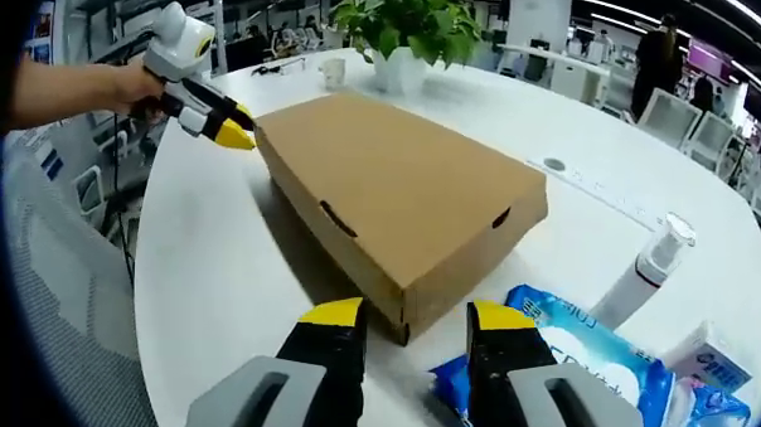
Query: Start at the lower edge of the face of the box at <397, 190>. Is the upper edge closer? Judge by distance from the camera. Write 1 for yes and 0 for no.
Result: 0
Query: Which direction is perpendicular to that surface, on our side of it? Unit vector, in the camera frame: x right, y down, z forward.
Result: [-0.05, -0.74, -0.67]
